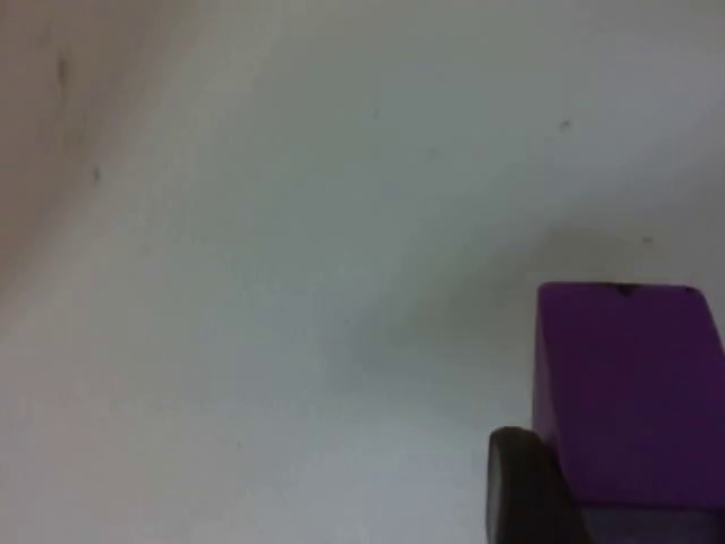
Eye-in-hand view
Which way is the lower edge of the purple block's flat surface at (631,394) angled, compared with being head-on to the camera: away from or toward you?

Toward.

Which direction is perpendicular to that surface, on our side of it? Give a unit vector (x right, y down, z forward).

(-0.11, -0.77, -0.63)

